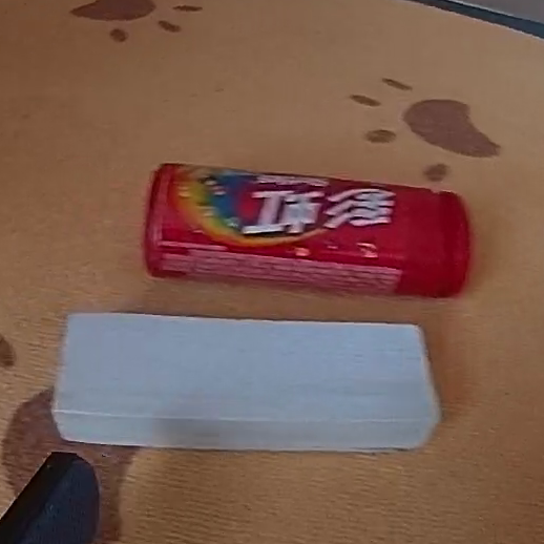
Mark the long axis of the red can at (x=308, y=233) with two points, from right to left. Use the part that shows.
(x=469, y=254) and (x=146, y=215)
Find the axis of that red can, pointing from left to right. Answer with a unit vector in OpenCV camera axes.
[0.99, 0.11, 0.10]
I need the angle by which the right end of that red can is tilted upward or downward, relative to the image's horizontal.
downward by 7°
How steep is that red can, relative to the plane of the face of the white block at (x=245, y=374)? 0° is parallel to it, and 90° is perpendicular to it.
3°
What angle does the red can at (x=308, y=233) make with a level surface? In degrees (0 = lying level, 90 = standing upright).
2°
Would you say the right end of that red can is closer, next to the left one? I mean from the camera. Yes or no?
no
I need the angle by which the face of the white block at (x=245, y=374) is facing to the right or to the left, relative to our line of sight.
to the right by 4°
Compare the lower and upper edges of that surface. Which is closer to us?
the lower edge
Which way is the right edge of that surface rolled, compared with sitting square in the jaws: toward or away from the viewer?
away from the viewer
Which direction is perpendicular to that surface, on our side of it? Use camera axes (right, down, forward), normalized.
[0.09, -0.65, -0.75]
